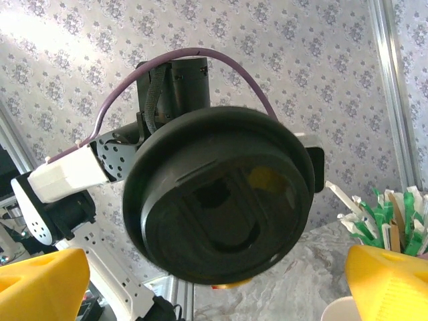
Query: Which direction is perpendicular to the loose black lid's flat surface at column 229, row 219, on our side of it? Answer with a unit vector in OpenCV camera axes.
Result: [0.20, 0.44, -0.87]
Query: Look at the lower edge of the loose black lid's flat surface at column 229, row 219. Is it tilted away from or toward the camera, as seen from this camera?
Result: Away
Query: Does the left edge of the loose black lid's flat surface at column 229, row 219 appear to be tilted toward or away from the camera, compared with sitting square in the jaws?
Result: Toward
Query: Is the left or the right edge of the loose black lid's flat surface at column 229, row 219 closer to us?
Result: Left
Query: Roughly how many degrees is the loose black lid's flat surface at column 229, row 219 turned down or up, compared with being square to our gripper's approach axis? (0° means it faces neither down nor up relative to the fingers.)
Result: 2° down
